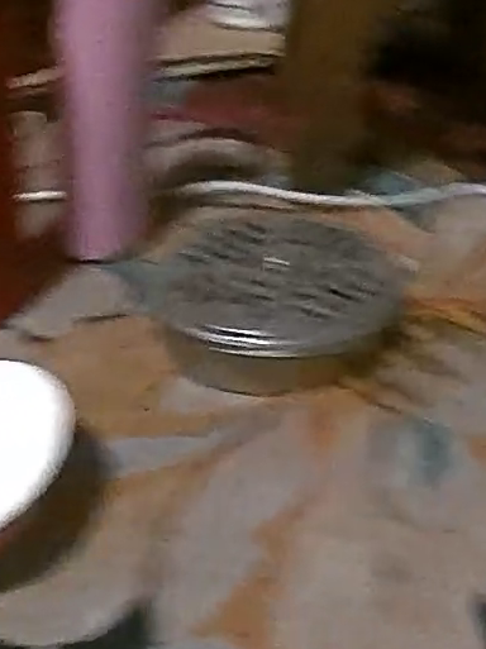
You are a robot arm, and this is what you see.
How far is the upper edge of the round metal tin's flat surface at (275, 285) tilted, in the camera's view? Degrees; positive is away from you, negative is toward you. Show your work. Normal (right, down, forward): (-0.01, -0.81, -0.59)
Result: 56
